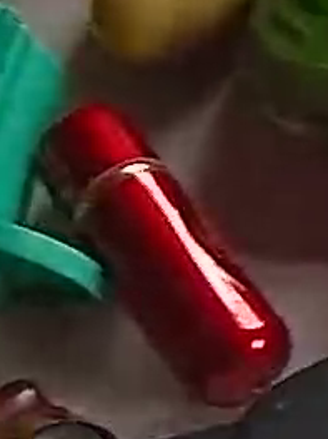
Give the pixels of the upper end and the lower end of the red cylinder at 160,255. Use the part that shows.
68,111 and 260,393
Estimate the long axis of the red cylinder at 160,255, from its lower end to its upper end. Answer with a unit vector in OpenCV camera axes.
(-0.51, -0.75, 0.41)
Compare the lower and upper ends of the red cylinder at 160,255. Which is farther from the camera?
Upper.
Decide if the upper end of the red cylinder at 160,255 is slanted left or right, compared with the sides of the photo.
Left.
